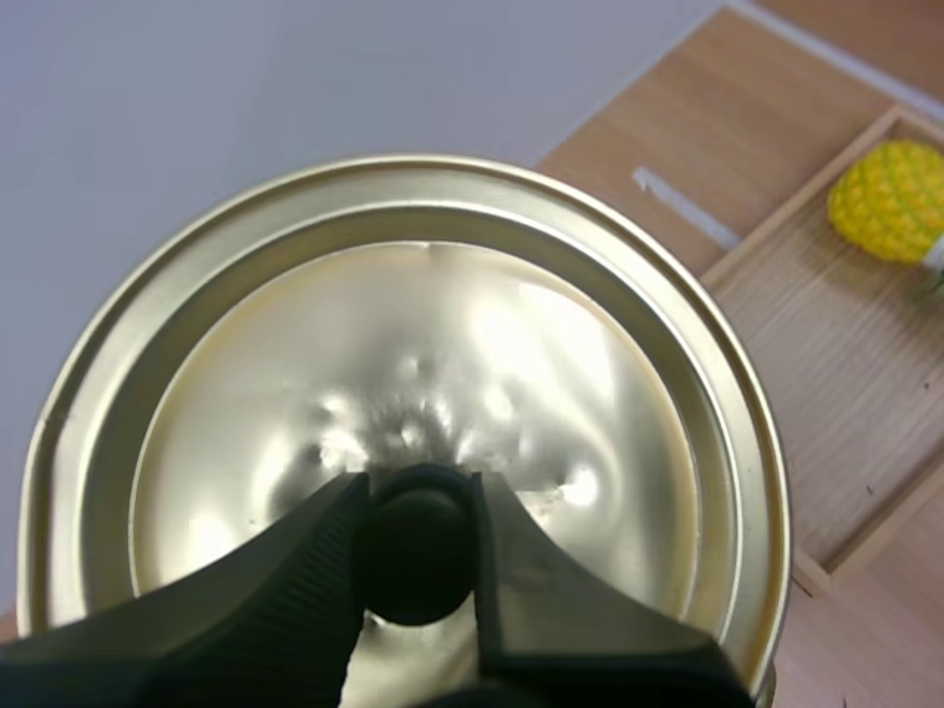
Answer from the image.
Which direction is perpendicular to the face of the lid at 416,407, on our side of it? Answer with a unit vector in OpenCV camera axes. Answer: x=-0.01, y=-0.12, z=-0.99
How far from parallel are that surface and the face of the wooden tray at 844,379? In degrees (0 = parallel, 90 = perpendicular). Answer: 16°.
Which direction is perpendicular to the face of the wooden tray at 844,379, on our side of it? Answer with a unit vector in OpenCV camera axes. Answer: x=-0.17, y=-0.33, z=-0.93
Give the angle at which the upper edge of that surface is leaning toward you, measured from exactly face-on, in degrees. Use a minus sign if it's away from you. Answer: -19
